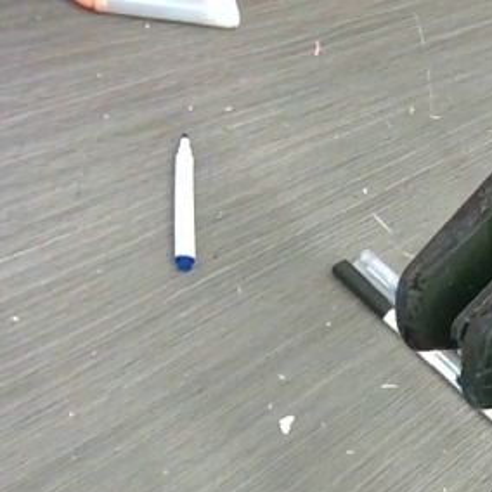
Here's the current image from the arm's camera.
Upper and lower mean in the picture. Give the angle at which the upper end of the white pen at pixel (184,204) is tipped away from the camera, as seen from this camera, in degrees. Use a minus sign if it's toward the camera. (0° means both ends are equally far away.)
36

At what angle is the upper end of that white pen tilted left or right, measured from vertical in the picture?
0°.

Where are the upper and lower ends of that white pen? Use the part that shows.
(184,135) and (184,270)

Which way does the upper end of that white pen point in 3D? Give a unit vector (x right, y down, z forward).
(0.01, -0.84, 0.55)

